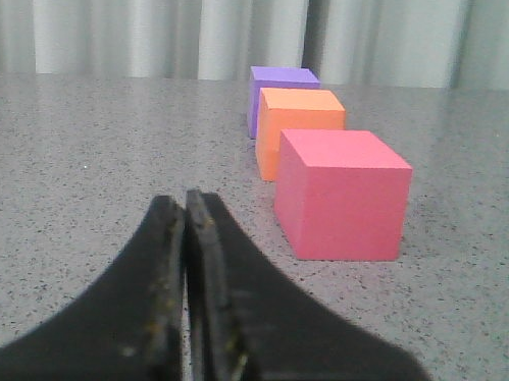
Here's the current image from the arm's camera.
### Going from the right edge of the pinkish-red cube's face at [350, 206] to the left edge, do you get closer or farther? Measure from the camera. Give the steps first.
Normal (right, down, forward): [0.16, 0.45, -0.88]
Result: Closer.

